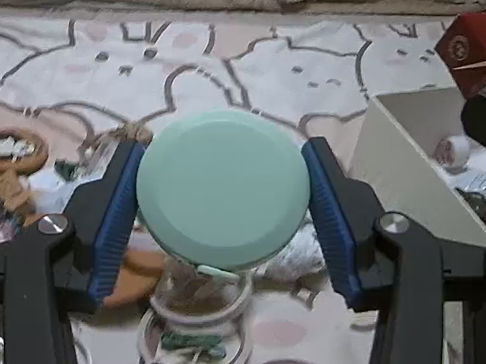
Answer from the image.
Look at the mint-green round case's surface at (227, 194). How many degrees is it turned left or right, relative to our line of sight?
2 degrees right
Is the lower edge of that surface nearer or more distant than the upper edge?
nearer
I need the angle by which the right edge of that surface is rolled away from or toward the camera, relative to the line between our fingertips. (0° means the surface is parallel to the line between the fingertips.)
0 degrees
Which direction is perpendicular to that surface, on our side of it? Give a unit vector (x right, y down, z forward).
(0.07, -0.22, -0.97)
